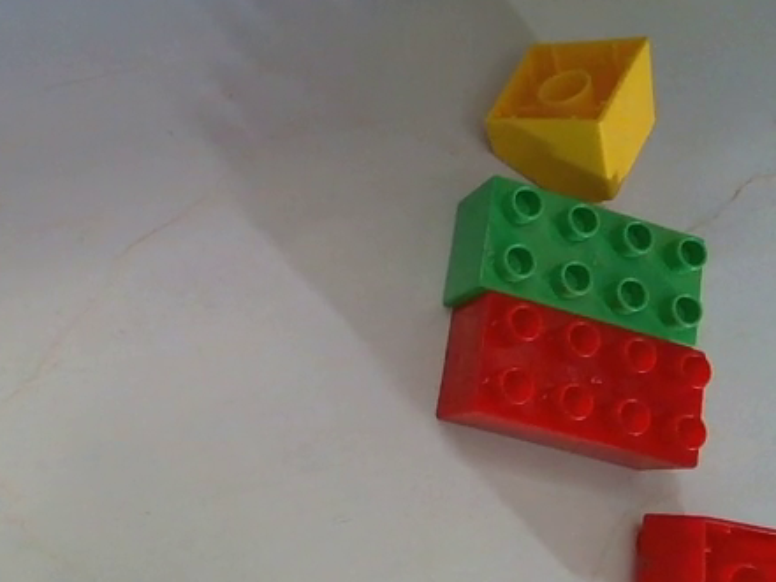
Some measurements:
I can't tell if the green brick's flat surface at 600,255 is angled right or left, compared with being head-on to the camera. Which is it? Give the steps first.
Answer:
Normal (right, down, forward): (0.39, -0.28, -0.88)
Result: right
